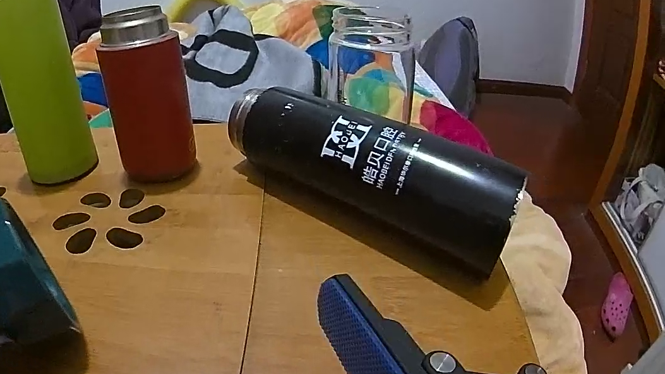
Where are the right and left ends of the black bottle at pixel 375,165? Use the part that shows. 512,226 and 231,111
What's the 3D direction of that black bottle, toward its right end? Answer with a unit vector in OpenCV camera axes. [0.83, 0.37, -0.41]
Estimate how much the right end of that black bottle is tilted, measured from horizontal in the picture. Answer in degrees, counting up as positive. -22
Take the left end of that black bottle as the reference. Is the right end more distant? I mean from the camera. Nope.
